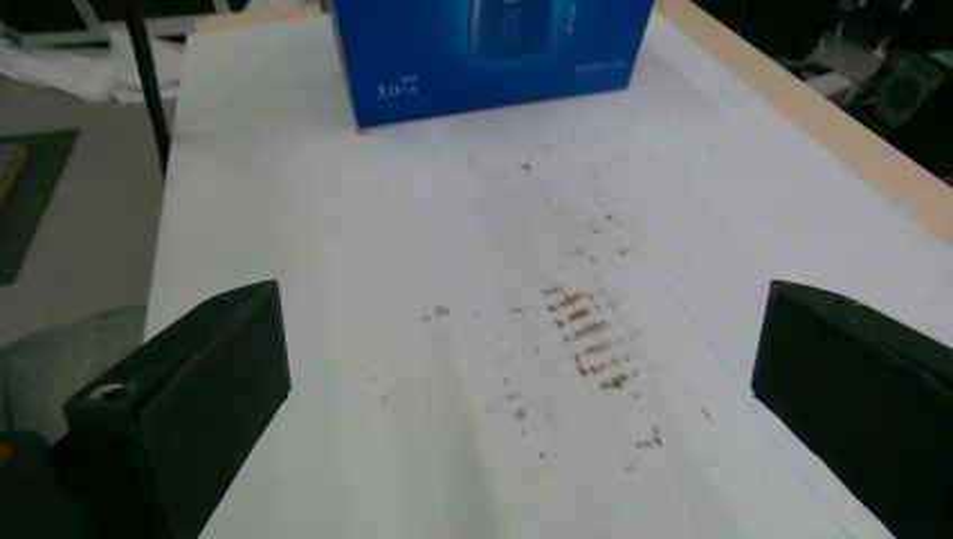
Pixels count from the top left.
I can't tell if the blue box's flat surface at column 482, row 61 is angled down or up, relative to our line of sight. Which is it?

Down.

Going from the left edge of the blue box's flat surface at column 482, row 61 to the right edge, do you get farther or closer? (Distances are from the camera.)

Farther.

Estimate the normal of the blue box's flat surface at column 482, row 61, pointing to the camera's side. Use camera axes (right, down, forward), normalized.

[0.28, 0.74, -0.61]

